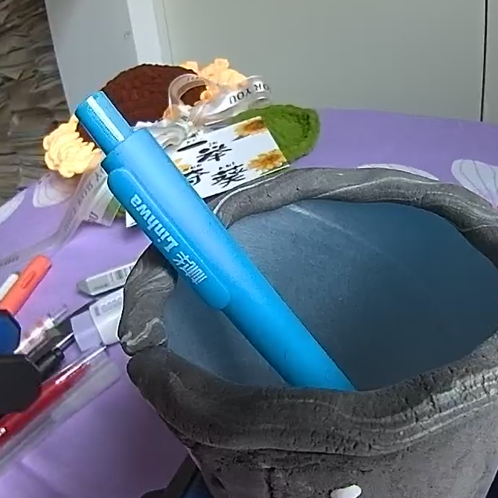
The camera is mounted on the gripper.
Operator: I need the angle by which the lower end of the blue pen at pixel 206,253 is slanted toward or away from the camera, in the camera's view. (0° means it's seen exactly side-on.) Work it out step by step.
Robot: Ends: lower 338,401; upper 81,102
Axis, upper to lower (right, down, forward): x=0.63, y=0.75, z=0.21
Result: 11° away
